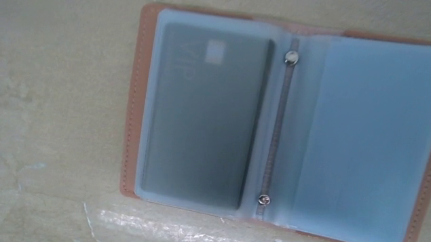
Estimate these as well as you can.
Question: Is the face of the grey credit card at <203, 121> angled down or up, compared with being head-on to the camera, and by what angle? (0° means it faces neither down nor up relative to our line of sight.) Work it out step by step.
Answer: Normal (right, down, forward): [-0.14, -0.01, -0.99]
Result: 0°

